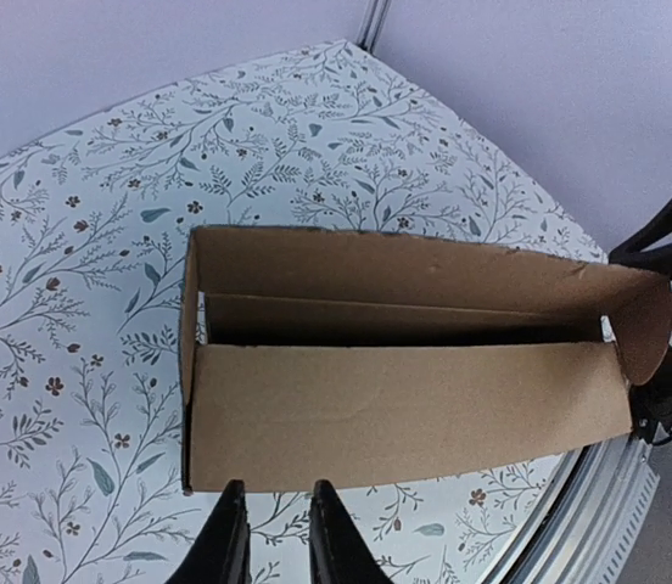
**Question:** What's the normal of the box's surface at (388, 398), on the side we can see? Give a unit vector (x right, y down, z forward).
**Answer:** x=0.27, y=-0.37, z=-0.89

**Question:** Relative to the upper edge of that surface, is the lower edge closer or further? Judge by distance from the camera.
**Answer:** Closer

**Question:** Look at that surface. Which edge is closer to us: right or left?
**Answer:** The left edge

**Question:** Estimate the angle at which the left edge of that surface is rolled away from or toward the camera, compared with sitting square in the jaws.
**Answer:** Toward the camera by 9°

